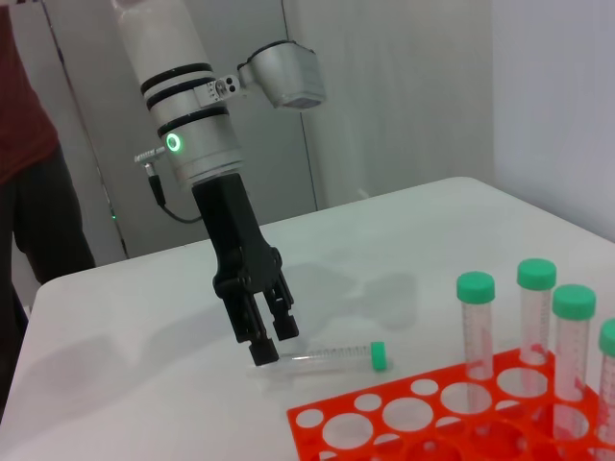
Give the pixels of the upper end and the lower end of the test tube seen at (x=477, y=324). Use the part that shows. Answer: (x=474, y=272) and (x=480, y=379)
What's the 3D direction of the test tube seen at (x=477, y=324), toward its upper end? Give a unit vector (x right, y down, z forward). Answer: [-0.19, -0.83, -0.53]
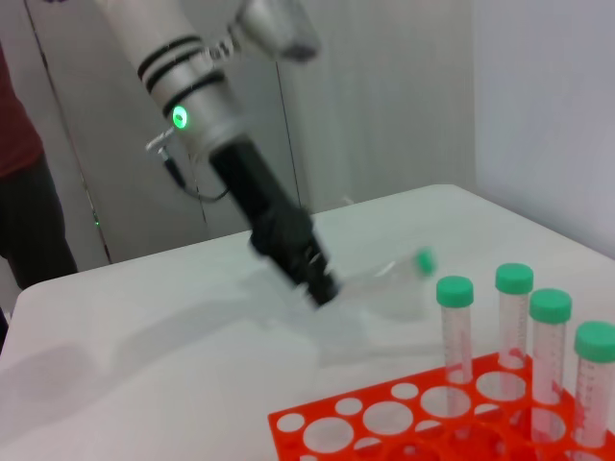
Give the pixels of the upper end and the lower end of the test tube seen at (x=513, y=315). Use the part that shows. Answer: (x=515, y=263) and (x=512, y=368)
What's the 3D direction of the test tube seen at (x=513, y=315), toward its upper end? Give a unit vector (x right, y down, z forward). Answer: [-0.13, -0.89, -0.43]
